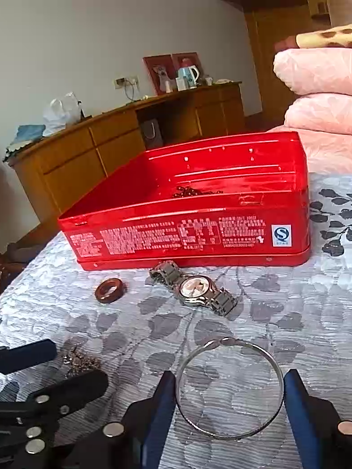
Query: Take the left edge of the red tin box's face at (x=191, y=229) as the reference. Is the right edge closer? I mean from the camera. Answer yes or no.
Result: yes
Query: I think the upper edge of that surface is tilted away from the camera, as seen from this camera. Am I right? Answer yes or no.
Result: no
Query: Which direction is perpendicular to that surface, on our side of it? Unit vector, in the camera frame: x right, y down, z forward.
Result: x=-0.32, y=0.54, z=-0.78
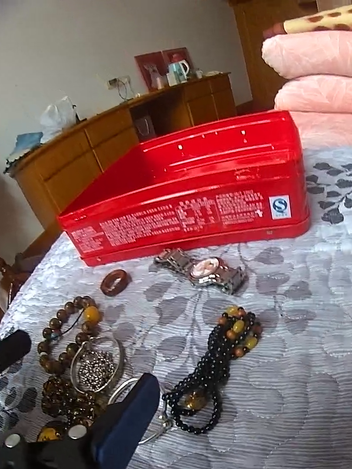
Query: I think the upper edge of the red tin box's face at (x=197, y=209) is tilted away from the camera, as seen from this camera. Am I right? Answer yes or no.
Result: no
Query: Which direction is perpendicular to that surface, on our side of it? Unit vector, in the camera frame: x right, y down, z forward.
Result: x=-0.27, y=0.58, z=-0.77
